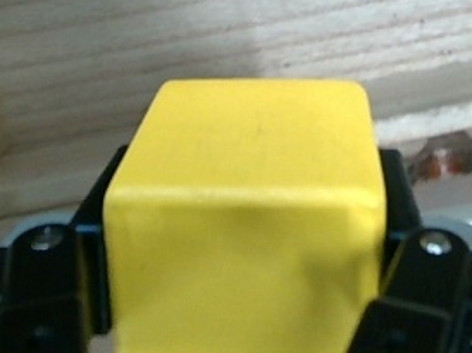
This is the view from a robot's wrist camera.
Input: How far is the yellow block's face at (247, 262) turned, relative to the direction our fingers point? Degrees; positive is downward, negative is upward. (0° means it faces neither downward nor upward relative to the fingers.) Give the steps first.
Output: Normal (right, down, forward): [-0.09, 0.52, -0.85]
Fingers: [0.09, -0.44, 0.89]
Result: 6
